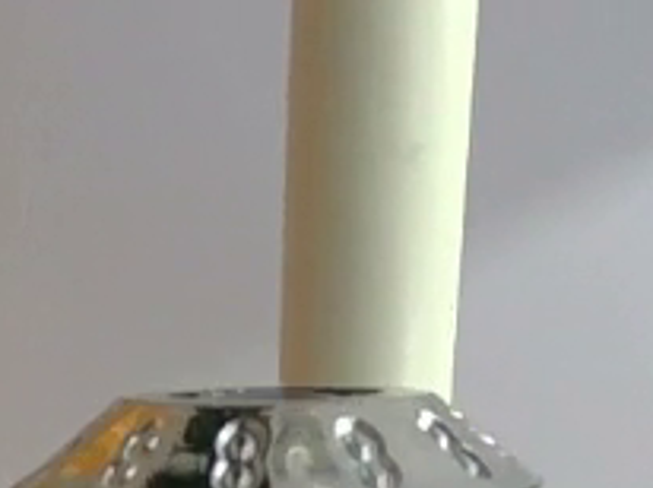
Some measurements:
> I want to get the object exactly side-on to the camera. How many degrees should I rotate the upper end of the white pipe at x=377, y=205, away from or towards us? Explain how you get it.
Ends: upper x=388, y=0; lower x=367, y=392
Axis, lower to upper (right, down, forward): x=0.04, y=-1.00, z=0.05
Result: turn it 4° towards us
